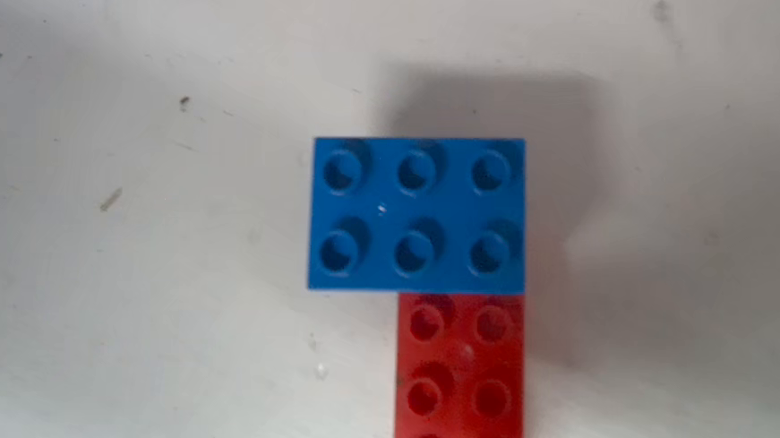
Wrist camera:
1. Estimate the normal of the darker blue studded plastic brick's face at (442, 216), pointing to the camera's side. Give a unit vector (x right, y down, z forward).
x=-0.17, y=0.07, z=-0.98
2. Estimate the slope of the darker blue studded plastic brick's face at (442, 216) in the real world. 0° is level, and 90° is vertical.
5 degrees
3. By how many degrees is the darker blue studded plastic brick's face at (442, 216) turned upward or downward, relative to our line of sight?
4 degrees down
